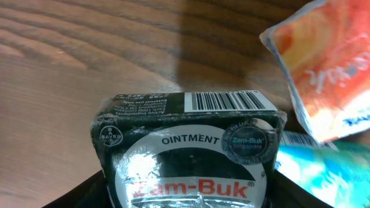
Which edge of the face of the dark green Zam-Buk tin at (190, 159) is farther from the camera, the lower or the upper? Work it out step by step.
Normal (right, down, forward): [-0.03, 0.30, -0.95]
Result: lower

